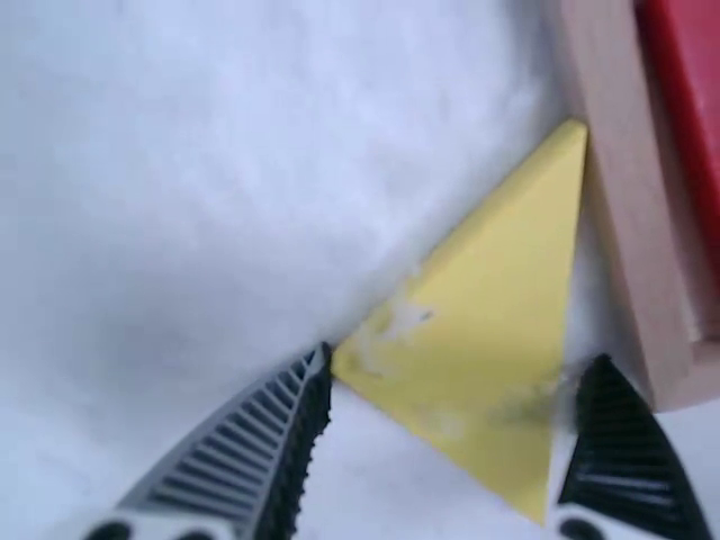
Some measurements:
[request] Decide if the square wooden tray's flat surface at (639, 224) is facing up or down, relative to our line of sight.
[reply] down
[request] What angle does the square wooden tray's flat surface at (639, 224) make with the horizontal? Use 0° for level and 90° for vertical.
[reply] 2°
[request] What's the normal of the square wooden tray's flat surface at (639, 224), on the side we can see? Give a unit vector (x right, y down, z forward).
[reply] (0.02, 0.38, -0.93)
